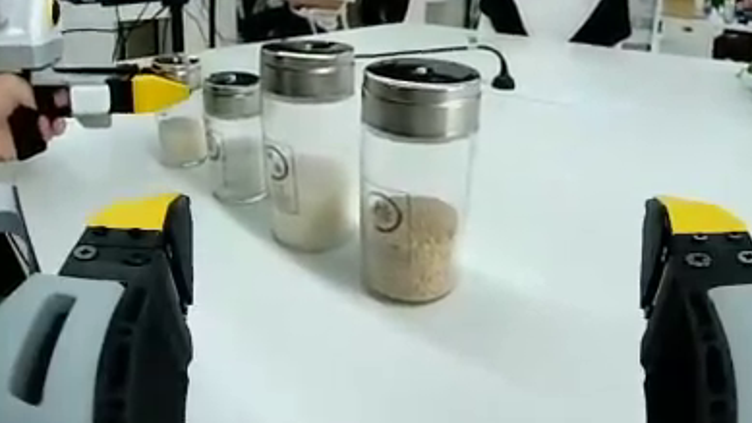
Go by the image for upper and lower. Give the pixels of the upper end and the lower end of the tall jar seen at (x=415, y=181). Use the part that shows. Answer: (x=429, y=60) and (x=399, y=301)
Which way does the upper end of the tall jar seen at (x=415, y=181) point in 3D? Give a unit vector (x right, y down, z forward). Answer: (0.07, -0.83, -0.56)
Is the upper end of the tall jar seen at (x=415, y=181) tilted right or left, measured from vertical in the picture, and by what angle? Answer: right by 7 deg
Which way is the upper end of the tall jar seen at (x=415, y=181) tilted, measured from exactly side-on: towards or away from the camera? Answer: towards
